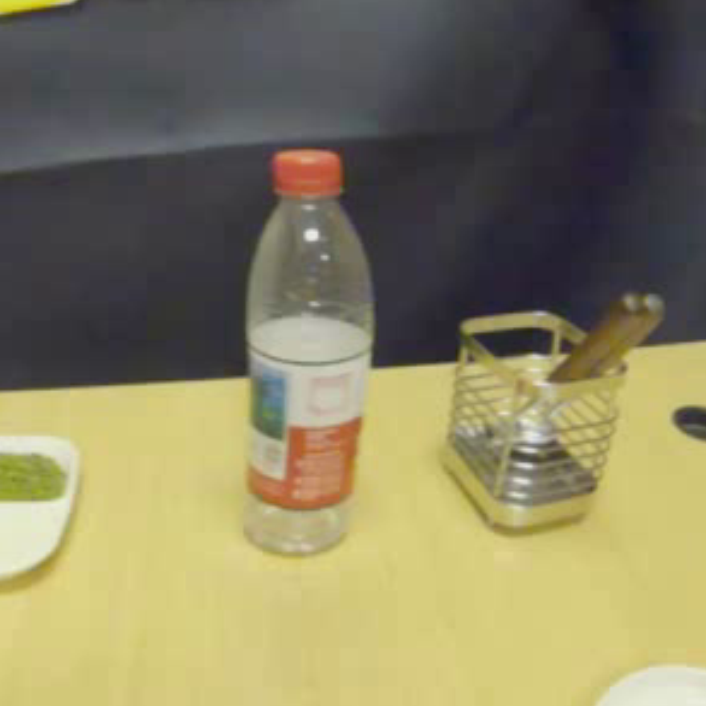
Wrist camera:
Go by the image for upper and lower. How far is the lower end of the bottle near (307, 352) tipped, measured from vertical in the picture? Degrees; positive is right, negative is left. -2
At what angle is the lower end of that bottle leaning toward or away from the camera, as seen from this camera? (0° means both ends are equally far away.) 16 deg away.
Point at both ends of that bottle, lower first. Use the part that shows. (288, 553) and (303, 150)
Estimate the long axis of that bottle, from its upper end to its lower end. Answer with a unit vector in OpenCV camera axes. (-0.05, 0.97, 0.25)
